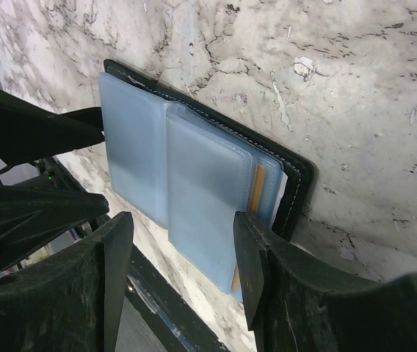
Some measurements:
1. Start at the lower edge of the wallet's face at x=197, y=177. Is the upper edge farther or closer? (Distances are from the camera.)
Closer.
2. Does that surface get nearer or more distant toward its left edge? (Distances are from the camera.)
More distant.
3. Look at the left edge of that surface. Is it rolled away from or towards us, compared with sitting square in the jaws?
Away.
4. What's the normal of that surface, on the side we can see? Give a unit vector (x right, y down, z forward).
[-0.71, 0.36, -0.61]
